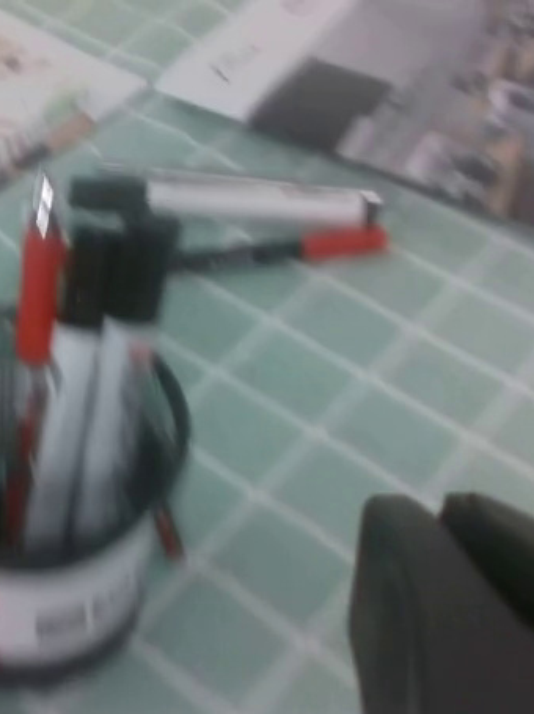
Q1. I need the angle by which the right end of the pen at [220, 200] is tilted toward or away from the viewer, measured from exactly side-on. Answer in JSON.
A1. {"direction": "away", "degrees": 7}

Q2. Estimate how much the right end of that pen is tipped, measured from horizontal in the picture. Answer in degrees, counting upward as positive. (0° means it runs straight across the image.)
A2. -3

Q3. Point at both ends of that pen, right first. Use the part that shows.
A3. [380, 209] and [70, 191]

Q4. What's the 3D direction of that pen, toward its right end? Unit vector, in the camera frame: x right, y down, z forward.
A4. x=0.98, y=0.07, z=0.18

